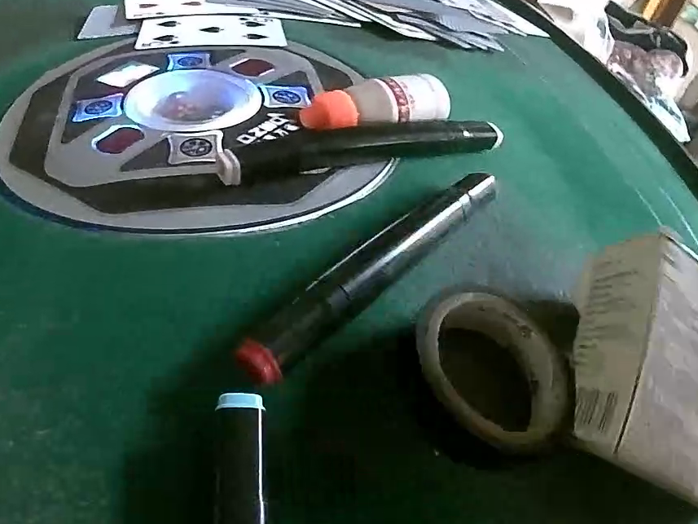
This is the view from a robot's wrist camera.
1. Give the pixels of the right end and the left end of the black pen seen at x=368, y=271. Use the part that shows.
x=491, y=175 and x=248, y=374
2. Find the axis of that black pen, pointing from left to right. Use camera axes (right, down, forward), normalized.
(0.59, -0.48, 0.65)
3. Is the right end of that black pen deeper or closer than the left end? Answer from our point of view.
Deeper.
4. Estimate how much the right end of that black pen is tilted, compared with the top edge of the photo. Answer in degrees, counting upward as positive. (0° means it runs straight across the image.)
39
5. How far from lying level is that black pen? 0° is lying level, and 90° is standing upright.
2°.
